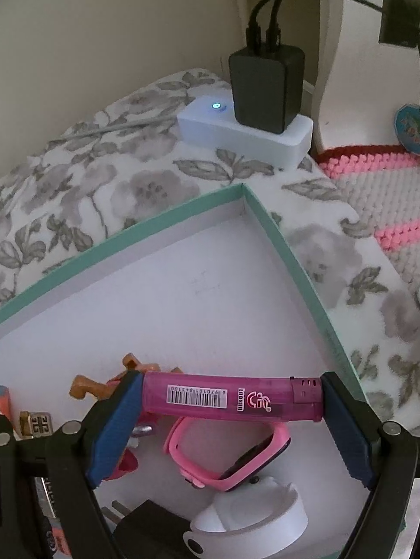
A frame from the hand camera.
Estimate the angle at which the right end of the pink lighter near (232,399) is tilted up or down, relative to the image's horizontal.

Down by 3°

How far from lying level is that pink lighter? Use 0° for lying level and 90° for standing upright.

1°

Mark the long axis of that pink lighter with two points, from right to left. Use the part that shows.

(323,399) and (142,391)

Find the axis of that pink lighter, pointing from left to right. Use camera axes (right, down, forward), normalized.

(0.98, 0.00, -0.17)

